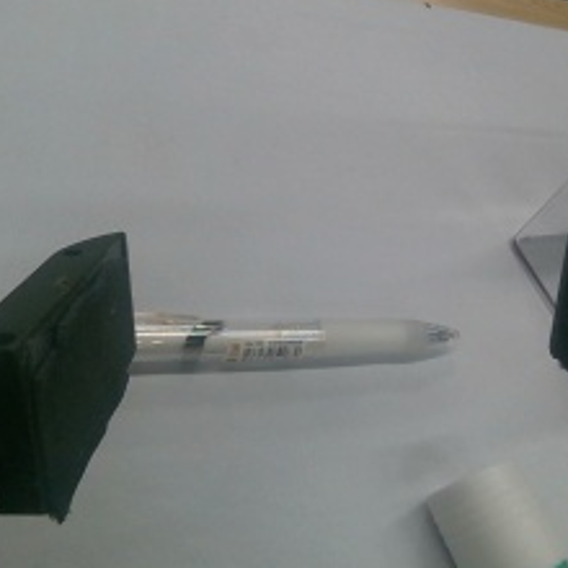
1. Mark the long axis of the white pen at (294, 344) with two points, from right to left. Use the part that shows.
(458, 341) and (130, 346)
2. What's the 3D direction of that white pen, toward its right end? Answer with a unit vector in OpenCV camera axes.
(0.94, 0.02, 0.34)
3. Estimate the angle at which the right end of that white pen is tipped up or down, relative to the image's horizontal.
up by 1°
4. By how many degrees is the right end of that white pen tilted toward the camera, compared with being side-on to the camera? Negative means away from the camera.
-23
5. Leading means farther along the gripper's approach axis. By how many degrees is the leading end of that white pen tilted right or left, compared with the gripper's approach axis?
right by 72°
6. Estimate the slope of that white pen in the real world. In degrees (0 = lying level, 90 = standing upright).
2°
